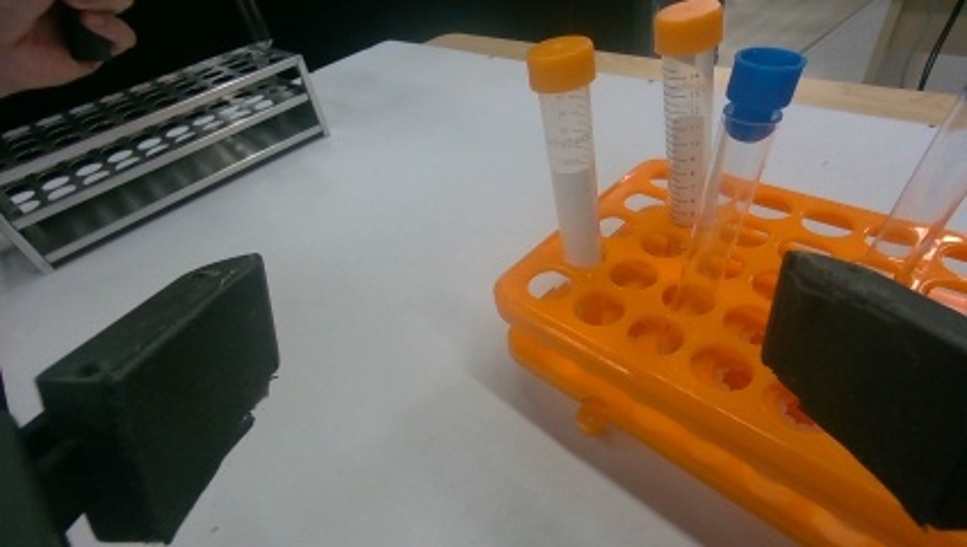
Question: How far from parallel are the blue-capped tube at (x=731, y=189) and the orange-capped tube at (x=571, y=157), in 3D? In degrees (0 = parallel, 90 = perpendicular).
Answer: 9 degrees

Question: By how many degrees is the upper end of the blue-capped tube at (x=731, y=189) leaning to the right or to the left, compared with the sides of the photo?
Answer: To the right by 17 degrees

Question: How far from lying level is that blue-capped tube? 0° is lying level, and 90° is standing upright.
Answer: 84 degrees

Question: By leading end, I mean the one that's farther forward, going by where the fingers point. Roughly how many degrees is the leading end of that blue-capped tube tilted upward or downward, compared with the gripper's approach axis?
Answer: Downward by 60 degrees

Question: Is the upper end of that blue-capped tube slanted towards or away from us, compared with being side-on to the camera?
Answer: Towards us

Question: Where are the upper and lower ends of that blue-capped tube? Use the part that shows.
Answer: (x=774, y=48) and (x=692, y=313)

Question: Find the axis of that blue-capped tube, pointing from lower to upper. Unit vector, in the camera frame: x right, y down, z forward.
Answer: x=-0.11, y=-0.68, z=-0.73

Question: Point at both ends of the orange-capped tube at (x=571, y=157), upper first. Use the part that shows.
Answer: (x=557, y=37) and (x=584, y=267)

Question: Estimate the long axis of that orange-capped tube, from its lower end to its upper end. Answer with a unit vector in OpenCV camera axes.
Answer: x=-0.21, y=-0.74, z=-0.63

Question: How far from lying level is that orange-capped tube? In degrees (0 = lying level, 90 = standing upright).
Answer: 86 degrees

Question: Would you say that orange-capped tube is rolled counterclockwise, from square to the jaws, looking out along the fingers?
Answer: Yes

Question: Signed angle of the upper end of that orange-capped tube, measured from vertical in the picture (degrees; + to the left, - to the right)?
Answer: 7

